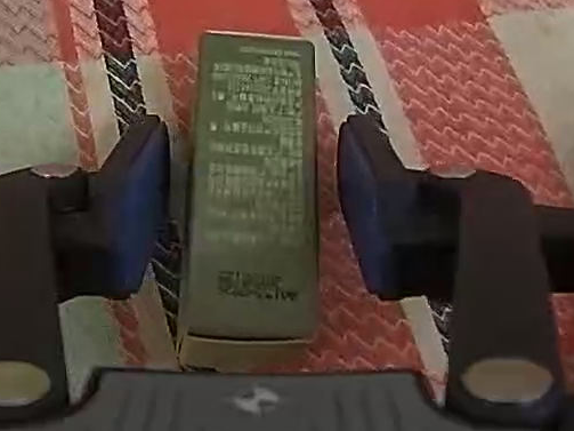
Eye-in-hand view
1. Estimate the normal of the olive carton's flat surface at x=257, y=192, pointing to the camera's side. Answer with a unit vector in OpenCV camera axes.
[0.12, -0.38, -0.92]
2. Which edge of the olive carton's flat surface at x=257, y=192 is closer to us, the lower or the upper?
the lower edge
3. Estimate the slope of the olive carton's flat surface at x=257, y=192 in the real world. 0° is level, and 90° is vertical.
6 deg
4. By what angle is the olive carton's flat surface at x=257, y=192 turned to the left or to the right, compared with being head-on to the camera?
6 deg to the right
